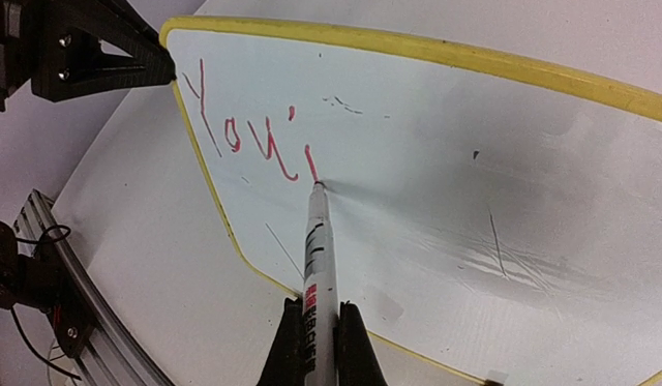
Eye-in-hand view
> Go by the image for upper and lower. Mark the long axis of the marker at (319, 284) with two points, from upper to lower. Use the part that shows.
(318, 182) and (320, 385)
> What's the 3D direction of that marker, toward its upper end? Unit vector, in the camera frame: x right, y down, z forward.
(-0.03, -0.53, 0.85)
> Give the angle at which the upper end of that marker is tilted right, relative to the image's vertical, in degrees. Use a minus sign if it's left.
0
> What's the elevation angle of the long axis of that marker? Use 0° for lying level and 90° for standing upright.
32 degrees
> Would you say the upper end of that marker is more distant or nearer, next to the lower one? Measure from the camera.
More distant
